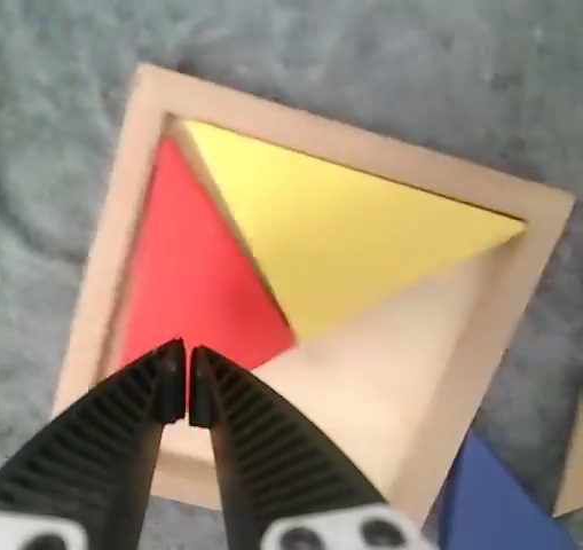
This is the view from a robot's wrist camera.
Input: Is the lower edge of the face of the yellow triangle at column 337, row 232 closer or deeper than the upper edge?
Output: deeper
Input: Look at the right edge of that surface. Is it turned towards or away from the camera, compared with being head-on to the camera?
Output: away
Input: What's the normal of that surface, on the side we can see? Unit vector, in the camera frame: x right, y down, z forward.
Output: (0.15, 0.26, -0.95)
